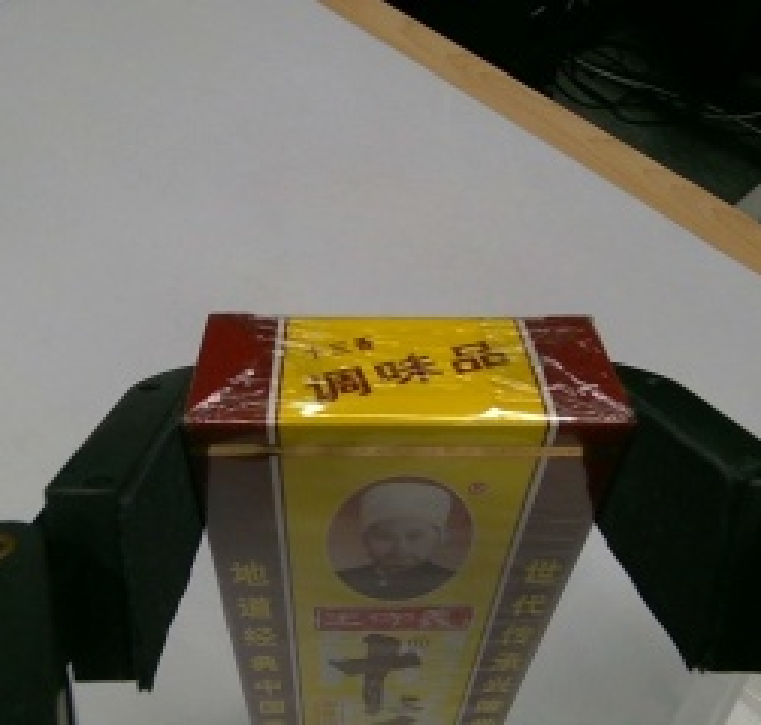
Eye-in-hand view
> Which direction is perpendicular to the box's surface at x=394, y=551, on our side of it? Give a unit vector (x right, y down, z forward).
[0.07, 0.63, -0.77]
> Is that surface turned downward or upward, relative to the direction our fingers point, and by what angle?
21 degrees downward
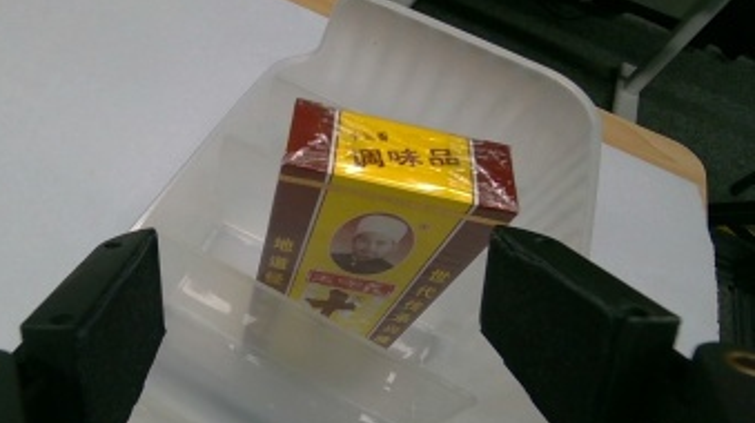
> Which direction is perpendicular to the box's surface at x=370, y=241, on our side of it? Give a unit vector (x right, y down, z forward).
[-0.03, 0.79, -0.61]
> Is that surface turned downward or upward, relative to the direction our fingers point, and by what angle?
37 degrees downward
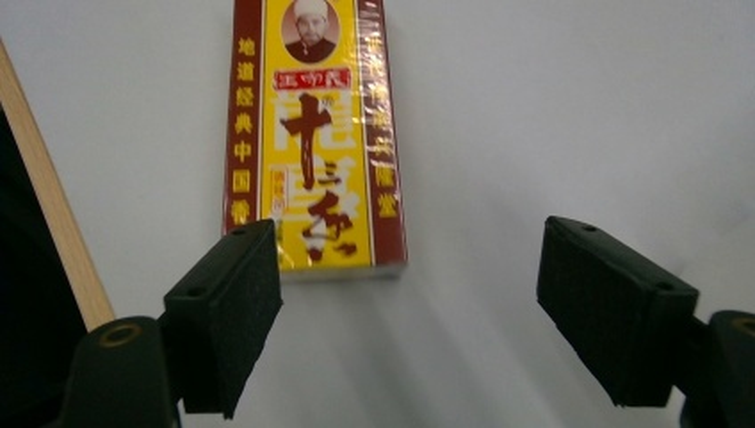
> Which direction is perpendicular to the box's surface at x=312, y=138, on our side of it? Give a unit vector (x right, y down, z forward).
[0.05, -0.27, -0.96]
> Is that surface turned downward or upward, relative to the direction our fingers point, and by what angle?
34 degrees upward
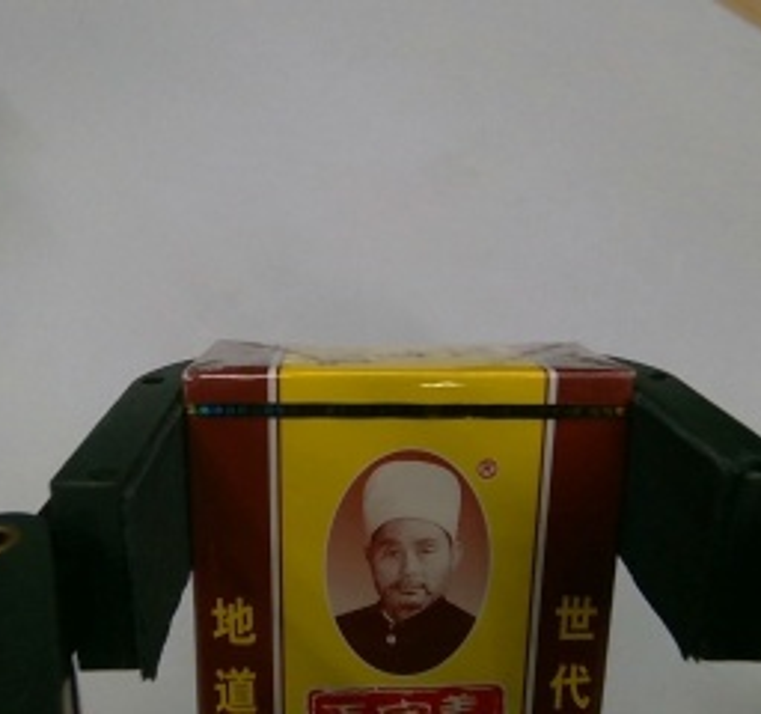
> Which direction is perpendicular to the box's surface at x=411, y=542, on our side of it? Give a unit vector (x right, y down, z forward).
[0.07, 0.21, -0.97]
